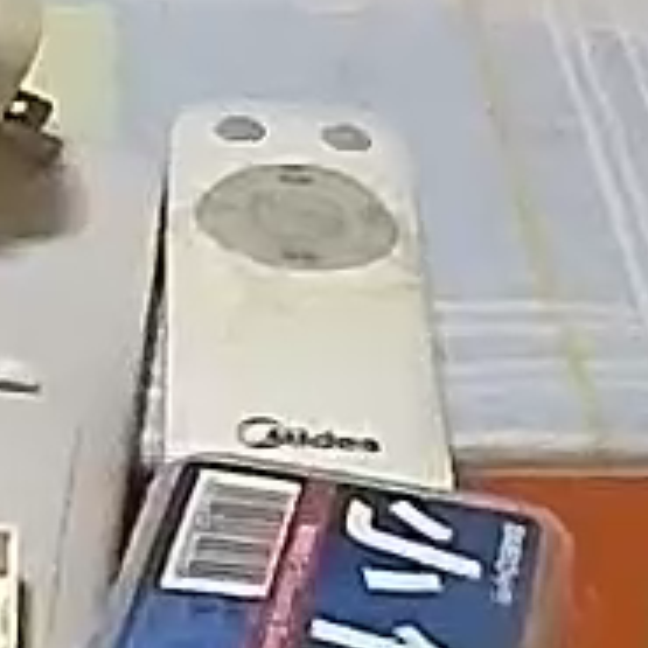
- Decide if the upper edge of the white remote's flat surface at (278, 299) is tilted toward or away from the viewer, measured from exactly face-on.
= Away from the viewer
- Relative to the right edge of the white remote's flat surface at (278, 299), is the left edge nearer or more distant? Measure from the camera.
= Nearer
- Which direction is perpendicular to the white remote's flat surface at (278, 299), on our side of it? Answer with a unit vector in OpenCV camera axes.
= x=0.11, y=-0.82, z=-0.57
